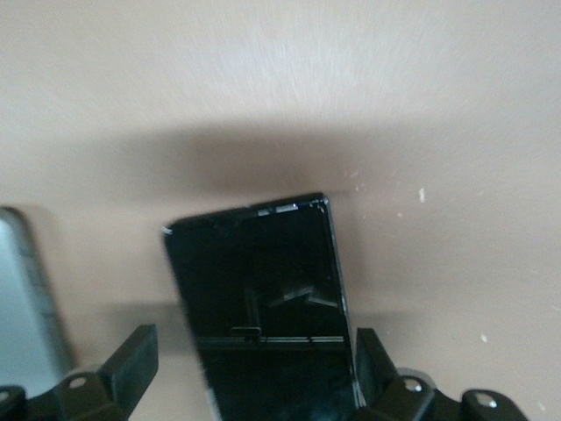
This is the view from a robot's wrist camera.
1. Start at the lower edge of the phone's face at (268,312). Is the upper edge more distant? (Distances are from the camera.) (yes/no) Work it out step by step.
Normal (right, down, forward): (-0.06, 0.26, -0.96)
Result: no
